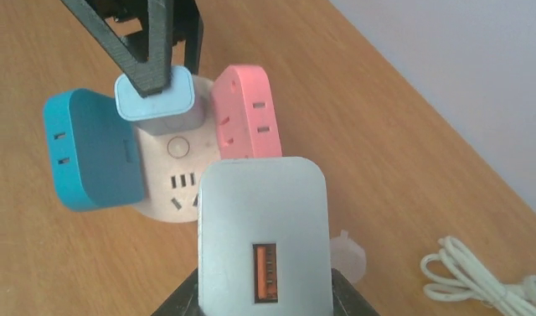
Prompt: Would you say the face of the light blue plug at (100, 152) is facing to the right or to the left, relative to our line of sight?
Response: Right.

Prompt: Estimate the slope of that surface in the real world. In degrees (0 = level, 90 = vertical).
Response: 57 deg.

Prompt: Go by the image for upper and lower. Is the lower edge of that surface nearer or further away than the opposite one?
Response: Nearer.

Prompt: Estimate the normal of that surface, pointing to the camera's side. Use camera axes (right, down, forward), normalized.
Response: (0.94, -0.25, -0.21)

